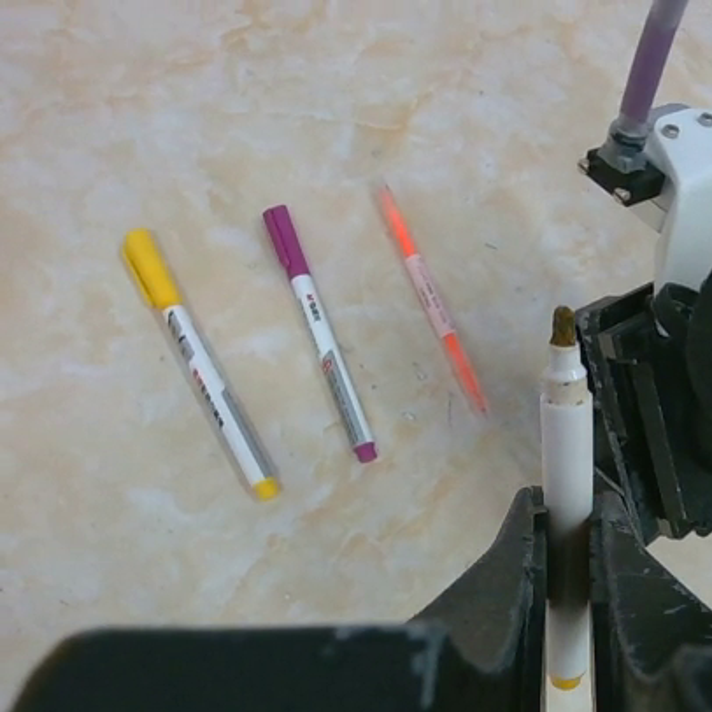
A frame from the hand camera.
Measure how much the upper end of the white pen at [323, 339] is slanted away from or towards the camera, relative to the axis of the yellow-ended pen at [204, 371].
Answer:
1 deg away from the camera
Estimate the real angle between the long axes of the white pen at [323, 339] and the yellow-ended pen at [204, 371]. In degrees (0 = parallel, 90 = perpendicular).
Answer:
8 deg
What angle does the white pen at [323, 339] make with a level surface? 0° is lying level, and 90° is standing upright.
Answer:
0 deg
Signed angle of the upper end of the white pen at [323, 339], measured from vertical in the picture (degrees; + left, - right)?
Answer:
21
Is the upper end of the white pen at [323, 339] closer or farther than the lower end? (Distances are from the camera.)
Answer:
farther
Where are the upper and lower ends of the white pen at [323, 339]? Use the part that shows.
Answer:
[273, 207] and [370, 461]
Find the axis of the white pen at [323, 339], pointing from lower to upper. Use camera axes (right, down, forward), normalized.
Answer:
[-0.32, -0.89, 0.33]
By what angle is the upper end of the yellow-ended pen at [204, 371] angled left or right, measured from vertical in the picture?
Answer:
28 deg left
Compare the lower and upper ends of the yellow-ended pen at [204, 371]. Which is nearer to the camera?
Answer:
the lower end
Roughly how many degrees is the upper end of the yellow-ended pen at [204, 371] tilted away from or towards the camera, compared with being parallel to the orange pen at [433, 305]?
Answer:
1 deg away from the camera
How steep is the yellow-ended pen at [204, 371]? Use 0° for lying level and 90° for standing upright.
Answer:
0 deg
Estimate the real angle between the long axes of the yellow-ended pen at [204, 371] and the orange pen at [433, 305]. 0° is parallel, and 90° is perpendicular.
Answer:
5 deg
